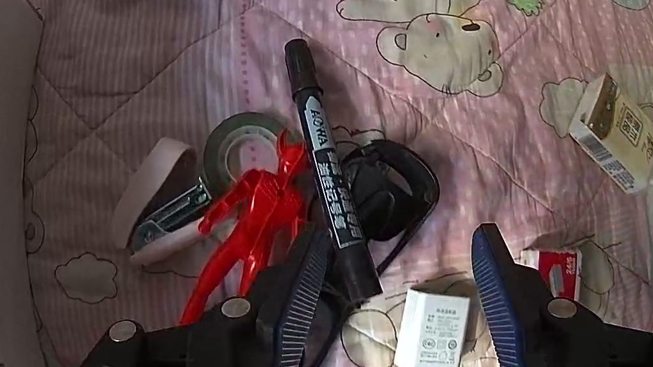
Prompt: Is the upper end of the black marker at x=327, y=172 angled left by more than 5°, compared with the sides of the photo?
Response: Yes

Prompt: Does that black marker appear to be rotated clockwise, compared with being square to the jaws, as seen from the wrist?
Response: No

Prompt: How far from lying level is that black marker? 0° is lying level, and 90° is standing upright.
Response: 14°

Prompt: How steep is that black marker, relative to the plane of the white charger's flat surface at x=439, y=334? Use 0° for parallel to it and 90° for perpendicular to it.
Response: 13°

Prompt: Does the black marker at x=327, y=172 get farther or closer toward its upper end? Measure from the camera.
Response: Farther

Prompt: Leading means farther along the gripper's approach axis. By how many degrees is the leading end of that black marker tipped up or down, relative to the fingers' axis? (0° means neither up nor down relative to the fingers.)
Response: Up by 49°

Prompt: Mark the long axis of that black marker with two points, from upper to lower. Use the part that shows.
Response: x=293, y=39 and x=367, y=302

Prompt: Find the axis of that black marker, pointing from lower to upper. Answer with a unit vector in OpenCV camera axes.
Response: [-0.25, -0.91, 0.34]

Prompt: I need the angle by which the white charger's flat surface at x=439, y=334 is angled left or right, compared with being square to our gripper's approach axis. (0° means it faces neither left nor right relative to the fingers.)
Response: Right by 20°

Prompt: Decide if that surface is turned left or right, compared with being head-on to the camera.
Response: Right

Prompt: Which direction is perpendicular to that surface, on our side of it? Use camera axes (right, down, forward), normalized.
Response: [0.14, -0.15, -0.98]

